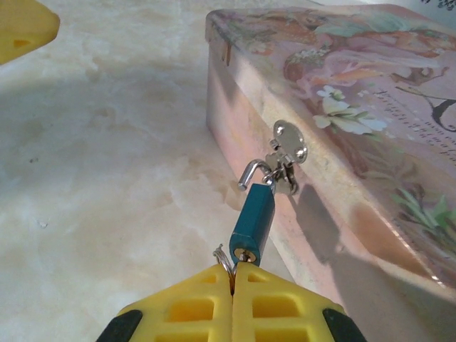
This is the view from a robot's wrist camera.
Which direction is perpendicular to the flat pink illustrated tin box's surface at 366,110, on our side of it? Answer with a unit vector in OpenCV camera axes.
[0.09, -0.66, -0.74]
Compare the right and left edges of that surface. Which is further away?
right
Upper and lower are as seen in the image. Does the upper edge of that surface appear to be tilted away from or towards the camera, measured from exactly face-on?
away
